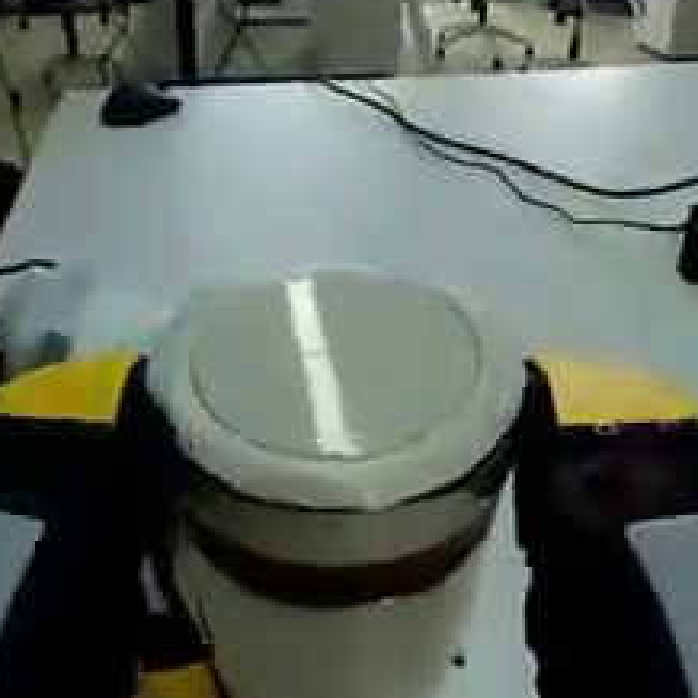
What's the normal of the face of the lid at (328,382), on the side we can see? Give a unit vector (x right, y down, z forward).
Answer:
[0.01, -0.69, -0.72]
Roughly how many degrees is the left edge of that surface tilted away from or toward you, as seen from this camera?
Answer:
0 degrees.
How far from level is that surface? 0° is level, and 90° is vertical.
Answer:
5 degrees.
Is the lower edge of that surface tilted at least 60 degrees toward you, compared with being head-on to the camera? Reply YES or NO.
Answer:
NO
